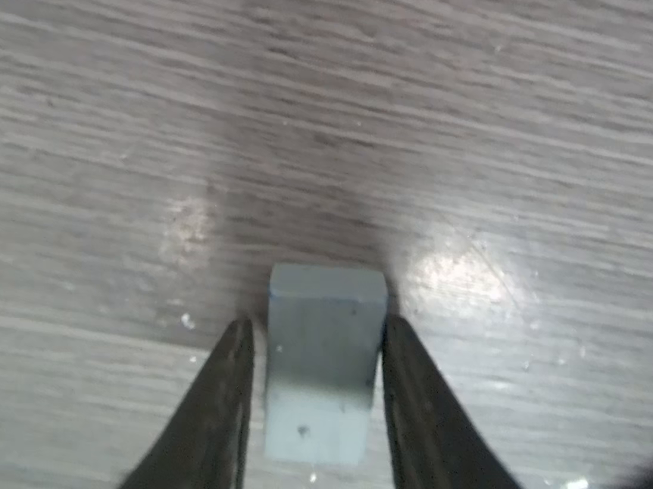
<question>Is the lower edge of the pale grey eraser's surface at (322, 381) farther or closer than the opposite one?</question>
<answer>Farther.</answer>
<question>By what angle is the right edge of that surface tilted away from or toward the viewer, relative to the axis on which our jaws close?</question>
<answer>0°.</answer>
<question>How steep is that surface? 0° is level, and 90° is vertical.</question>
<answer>1°.</answer>
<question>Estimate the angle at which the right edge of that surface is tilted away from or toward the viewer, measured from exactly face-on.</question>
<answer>Away by 1°.</answer>
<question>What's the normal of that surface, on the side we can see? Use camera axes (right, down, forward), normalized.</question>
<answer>[0.03, 0.54, -0.84]</answer>
